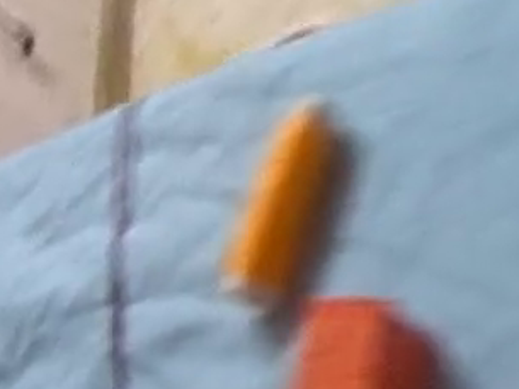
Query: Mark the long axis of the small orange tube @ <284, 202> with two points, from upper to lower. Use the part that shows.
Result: <324, 105> and <249, 301>
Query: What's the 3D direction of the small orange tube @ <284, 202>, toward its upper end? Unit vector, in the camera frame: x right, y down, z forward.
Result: [0.42, -0.90, 0.09]
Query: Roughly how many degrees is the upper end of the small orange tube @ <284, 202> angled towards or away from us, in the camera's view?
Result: away by 6°
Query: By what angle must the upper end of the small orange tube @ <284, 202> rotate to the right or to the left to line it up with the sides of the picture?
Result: turn it left by 21°
